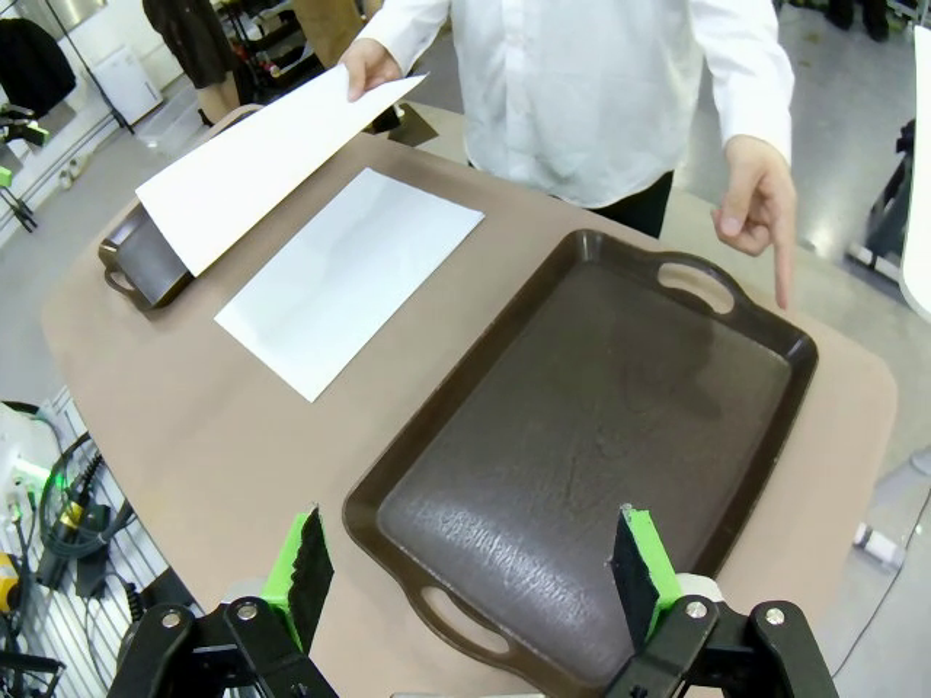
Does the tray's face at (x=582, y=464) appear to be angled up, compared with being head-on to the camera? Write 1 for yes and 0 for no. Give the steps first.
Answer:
Normal (right, down, forward): (-0.19, -0.52, -0.83)
Result: 1
